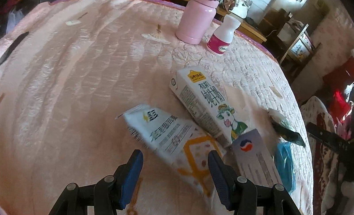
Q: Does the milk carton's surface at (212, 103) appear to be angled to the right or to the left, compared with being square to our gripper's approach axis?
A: right
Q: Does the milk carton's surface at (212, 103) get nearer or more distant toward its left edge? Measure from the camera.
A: nearer
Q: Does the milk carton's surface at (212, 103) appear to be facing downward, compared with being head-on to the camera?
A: no
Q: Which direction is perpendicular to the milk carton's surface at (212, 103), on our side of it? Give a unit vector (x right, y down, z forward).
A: x=0.27, y=-0.49, z=-0.83
